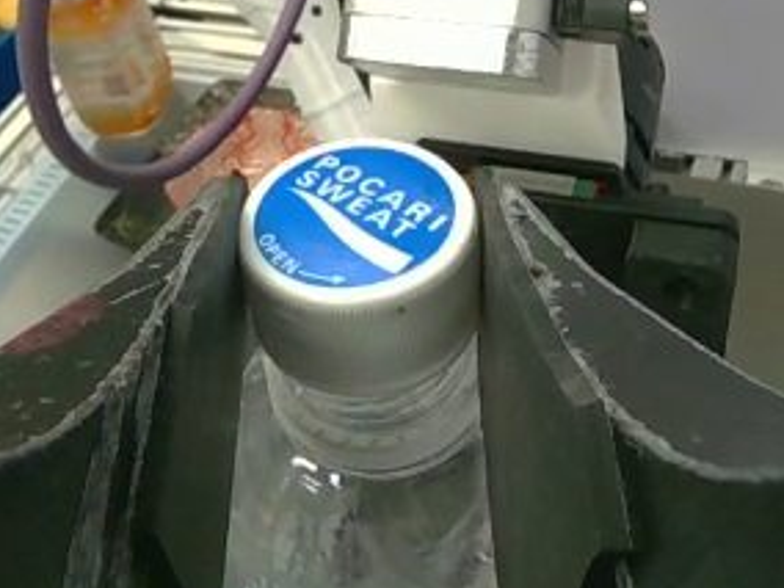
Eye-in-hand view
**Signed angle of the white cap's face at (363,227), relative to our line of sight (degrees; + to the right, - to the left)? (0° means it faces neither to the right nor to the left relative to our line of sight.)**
-6

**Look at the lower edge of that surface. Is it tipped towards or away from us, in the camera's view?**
Towards us

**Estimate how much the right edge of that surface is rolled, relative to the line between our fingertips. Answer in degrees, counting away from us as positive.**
-4

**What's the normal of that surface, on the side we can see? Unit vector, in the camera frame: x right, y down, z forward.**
(-0.06, -0.59, -0.80)

